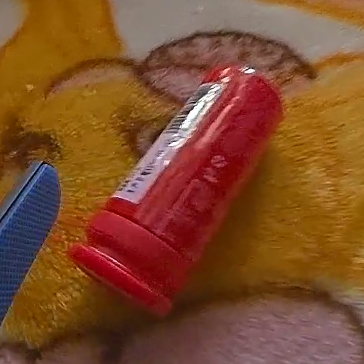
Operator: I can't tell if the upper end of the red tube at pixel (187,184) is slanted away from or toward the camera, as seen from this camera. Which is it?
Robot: Away from the camera.
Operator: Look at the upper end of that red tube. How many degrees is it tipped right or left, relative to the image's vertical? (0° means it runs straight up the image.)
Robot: 34° right.
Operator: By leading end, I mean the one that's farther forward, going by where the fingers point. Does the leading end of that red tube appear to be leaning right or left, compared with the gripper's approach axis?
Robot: Right.
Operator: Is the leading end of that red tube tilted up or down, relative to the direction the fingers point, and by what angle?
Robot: 25° up.
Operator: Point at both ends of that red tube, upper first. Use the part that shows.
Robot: (261,74) and (112,292)
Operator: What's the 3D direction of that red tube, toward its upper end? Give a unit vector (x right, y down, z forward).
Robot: [0.51, -0.74, 0.43]
